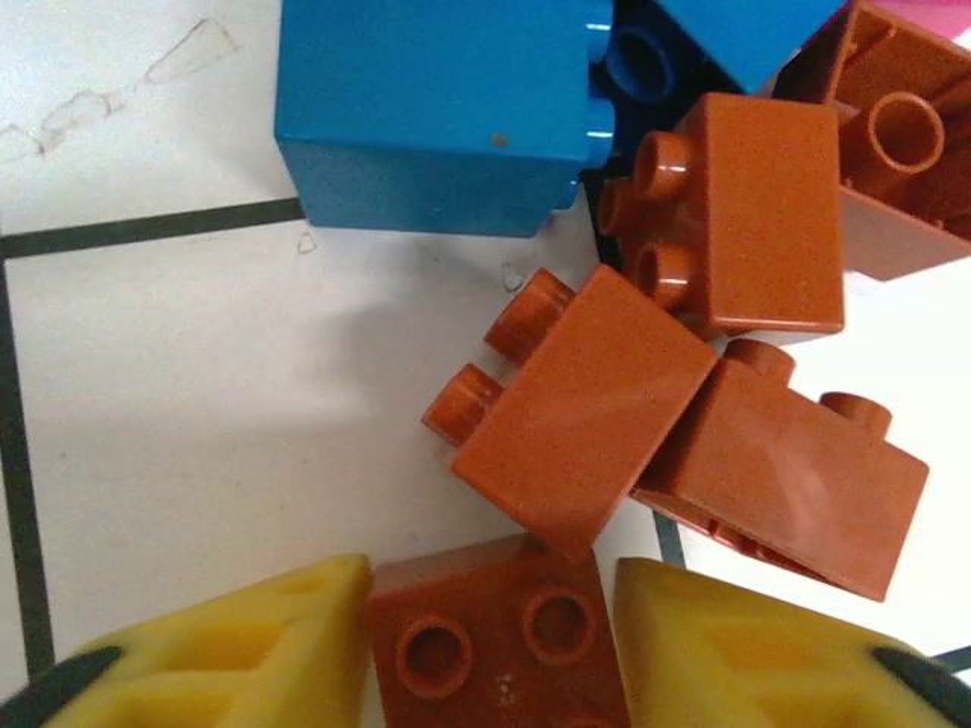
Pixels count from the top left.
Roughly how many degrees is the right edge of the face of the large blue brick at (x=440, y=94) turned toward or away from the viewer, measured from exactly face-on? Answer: 5 degrees away from the viewer
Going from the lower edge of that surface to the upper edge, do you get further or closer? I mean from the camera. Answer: further
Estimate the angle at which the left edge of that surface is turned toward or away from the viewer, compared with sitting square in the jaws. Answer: 8 degrees toward the viewer
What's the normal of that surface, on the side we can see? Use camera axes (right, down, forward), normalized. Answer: [0.14, -0.08, -0.99]
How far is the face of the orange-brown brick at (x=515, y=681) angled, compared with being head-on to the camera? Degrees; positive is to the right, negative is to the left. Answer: 6
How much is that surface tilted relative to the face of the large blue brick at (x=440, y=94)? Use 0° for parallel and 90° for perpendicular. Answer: 9 degrees
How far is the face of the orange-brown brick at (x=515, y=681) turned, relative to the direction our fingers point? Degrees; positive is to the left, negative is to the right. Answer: -5
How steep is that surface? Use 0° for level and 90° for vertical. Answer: 7 degrees
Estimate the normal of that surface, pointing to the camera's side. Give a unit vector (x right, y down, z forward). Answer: [0.06, -0.20, -0.98]
